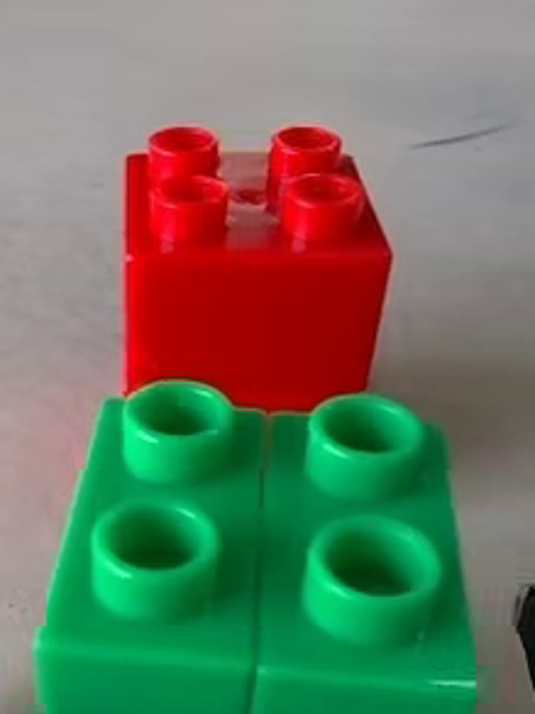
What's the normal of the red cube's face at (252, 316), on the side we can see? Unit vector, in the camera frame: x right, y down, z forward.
[0.04, 0.44, -0.90]
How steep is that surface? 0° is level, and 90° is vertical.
84 degrees
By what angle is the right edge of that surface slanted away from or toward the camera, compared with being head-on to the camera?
2 degrees away
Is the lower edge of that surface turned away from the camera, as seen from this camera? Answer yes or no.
yes
